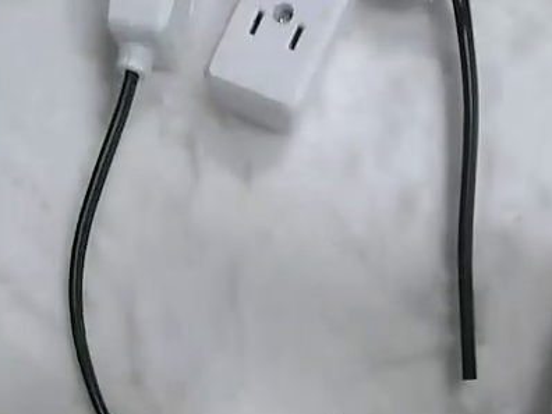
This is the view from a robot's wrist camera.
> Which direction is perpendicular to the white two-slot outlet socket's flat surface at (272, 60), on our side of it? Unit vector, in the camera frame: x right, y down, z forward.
(-0.07, -0.25, -0.97)
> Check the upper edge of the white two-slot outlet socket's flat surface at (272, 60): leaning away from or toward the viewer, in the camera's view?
away
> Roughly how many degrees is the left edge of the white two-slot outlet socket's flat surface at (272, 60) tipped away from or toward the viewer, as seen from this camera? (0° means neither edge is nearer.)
away by 5 deg
